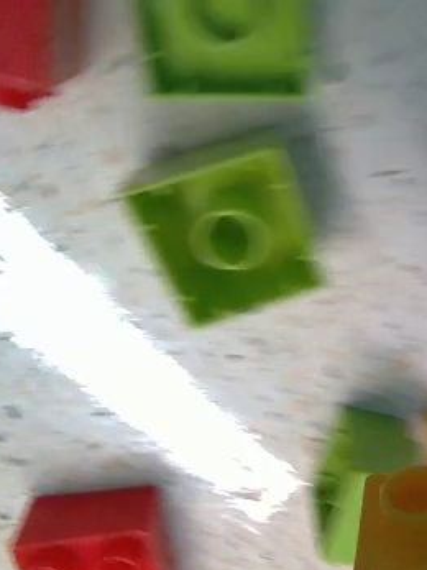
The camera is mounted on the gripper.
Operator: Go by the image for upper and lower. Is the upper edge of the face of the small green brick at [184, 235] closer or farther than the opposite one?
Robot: Closer.
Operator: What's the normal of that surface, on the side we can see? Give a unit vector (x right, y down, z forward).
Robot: x=-0.03, y=0.33, z=-0.94
